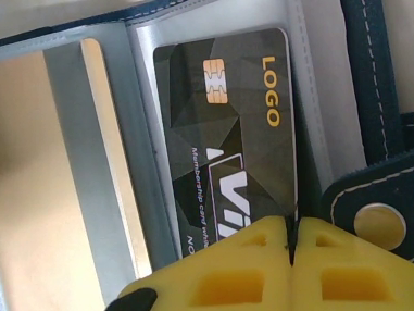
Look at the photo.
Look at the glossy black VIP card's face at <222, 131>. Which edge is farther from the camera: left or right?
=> left
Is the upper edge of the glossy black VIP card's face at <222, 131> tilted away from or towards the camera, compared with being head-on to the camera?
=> towards
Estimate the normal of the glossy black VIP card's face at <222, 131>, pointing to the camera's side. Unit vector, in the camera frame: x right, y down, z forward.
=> [-0.75, 0.24, -0.61]
